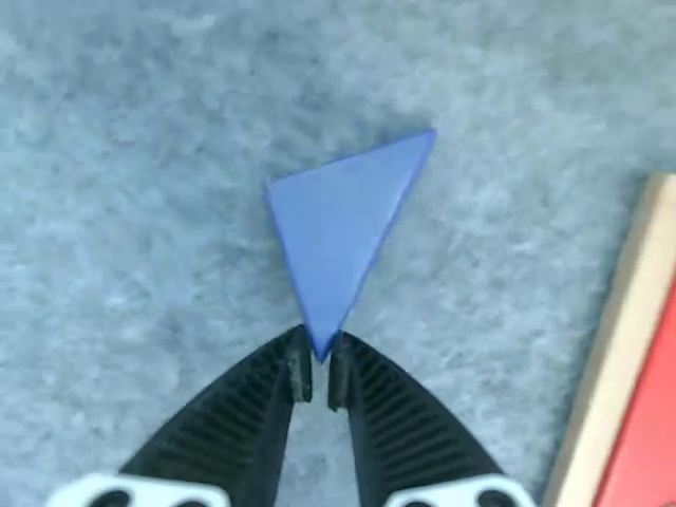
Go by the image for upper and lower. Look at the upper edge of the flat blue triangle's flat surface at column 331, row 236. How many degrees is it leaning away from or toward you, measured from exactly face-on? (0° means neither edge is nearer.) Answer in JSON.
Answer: {"direction": "toward", "degrees": 2}
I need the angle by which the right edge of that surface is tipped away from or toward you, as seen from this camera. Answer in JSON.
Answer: {"direction": "toward", "degrees": 5}
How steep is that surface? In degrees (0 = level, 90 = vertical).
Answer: 8°
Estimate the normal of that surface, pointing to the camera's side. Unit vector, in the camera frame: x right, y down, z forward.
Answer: (-0.08, 0.06, -1.00)
